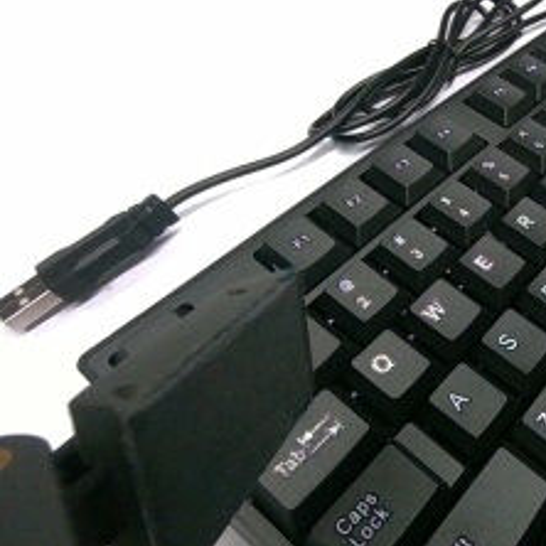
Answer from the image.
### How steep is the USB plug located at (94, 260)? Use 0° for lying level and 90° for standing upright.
6°

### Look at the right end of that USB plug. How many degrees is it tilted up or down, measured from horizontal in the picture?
36° up

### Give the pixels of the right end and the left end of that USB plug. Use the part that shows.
(169, 205) and (5, 323)

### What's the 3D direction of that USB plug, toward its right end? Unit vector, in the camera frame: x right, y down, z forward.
(0.71, -0.69, 0.14)

